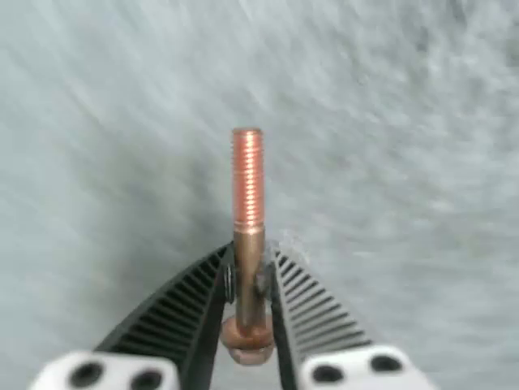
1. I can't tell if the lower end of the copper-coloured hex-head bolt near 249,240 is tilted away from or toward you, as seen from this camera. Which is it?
Away from me
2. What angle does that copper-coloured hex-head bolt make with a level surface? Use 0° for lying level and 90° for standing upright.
4°
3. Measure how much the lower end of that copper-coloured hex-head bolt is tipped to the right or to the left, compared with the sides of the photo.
1° to the right
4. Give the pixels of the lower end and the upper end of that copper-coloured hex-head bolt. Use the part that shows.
251,363 and 248,127
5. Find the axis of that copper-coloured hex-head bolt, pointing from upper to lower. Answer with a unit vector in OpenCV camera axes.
[0.01, 1.00, 0.10]
